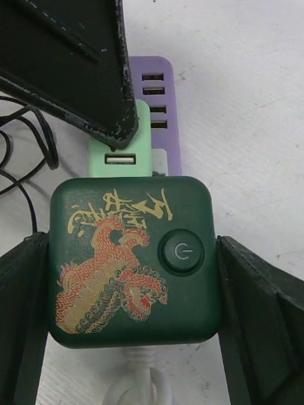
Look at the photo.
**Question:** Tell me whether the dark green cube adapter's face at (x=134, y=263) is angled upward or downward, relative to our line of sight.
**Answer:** upward

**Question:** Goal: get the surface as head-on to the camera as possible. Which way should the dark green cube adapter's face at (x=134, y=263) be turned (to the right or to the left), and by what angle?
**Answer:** turn it to the left by 1°

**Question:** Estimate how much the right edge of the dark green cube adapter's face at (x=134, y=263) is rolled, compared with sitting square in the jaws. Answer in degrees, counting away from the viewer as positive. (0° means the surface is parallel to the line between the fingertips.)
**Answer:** 2

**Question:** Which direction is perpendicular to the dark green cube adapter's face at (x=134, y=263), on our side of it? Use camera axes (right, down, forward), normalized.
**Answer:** [0.06, -0.31, -0.95]

